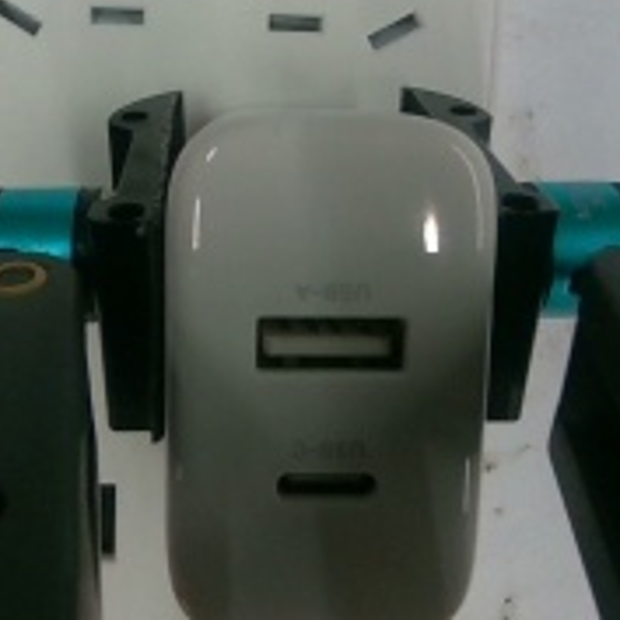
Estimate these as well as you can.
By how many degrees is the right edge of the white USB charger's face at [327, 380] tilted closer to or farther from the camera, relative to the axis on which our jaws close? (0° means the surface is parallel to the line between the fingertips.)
closer by 1 degree

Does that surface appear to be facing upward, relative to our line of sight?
nope

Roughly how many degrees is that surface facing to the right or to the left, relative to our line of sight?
right by 7 degrees

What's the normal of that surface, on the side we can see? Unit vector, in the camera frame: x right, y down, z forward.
(0.09, 0.26, -0.96)

